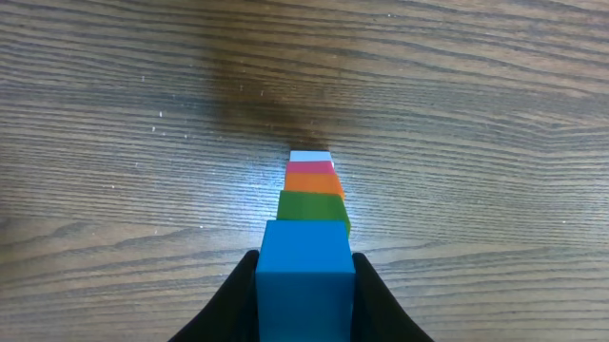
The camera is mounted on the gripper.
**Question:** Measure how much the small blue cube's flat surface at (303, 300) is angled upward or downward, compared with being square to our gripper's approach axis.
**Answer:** upward by 20 degrees

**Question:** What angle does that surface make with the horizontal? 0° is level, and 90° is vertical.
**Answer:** 3 degrees

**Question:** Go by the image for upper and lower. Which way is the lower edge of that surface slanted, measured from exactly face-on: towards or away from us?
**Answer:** away from us

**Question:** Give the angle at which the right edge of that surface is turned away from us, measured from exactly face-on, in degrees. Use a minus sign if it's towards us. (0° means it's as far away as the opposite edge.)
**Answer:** 1

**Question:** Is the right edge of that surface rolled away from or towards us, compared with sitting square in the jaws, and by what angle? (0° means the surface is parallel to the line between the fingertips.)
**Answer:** away from us by 6 degrees

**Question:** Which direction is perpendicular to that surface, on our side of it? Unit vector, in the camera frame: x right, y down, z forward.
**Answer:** (0.02, 0.23, -0.97)

